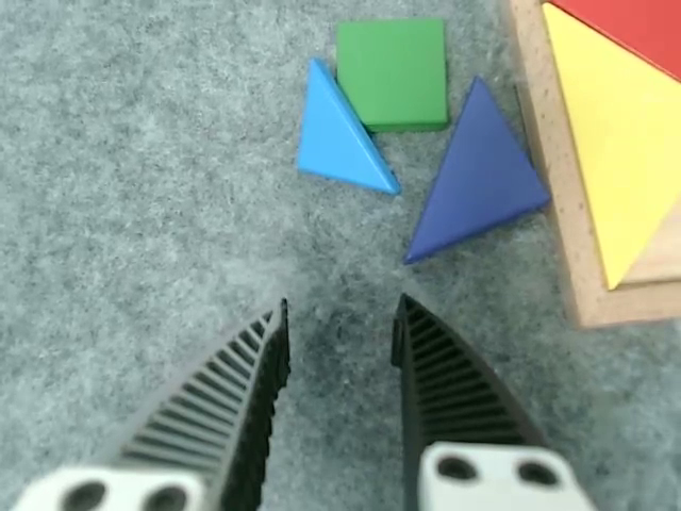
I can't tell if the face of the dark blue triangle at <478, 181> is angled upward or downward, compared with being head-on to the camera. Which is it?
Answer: Upward.
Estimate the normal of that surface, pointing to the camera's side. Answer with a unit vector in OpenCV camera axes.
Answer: (-0.09, -0.23, -0.97)
